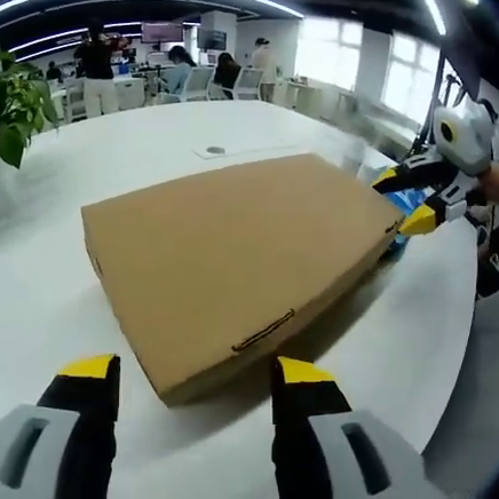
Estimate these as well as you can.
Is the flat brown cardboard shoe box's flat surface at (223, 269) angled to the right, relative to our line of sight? Yes.
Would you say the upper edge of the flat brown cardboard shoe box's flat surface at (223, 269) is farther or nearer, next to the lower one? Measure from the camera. Farther.
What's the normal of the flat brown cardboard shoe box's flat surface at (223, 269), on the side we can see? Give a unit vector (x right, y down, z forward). x=0.20, y=-0.69, z=-0.70
